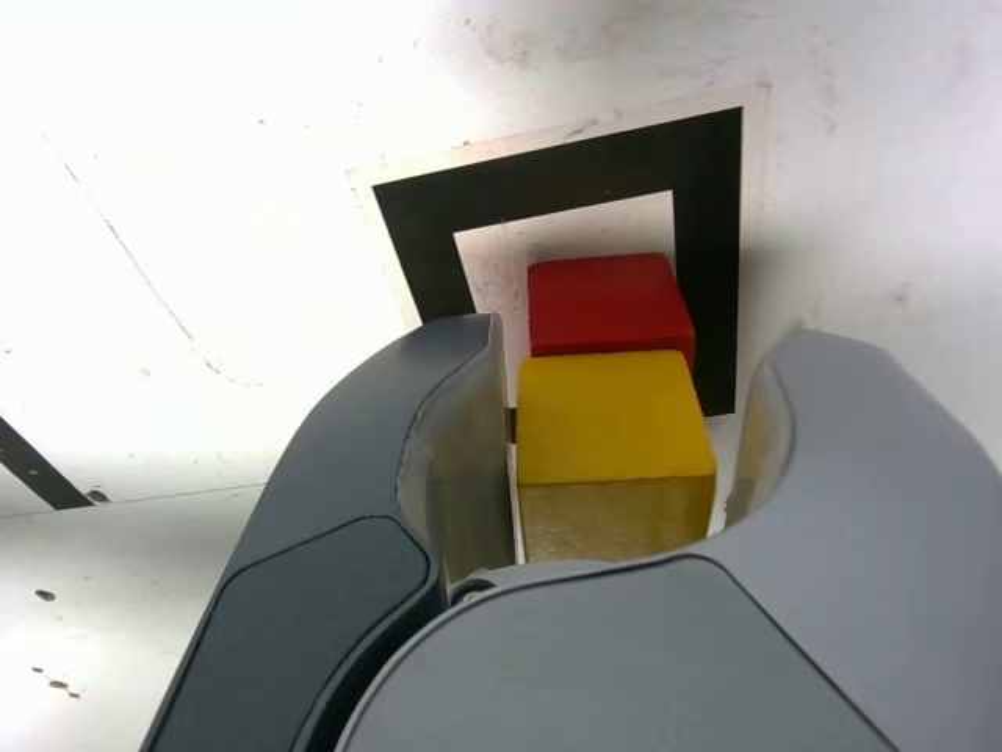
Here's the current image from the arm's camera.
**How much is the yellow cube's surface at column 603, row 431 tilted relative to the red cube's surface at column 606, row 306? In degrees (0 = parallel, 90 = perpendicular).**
1 deg

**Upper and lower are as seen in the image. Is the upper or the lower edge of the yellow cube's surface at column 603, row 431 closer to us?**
the lower edge

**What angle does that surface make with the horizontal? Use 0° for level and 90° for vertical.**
88 deg

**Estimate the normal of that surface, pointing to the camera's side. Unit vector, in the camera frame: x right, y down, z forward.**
[-0.10, -0.73, -0.67]

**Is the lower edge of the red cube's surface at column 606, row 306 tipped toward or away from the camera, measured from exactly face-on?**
toward the camera

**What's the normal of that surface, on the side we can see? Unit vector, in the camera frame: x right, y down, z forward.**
[-0.10, -0.75, -0.66]

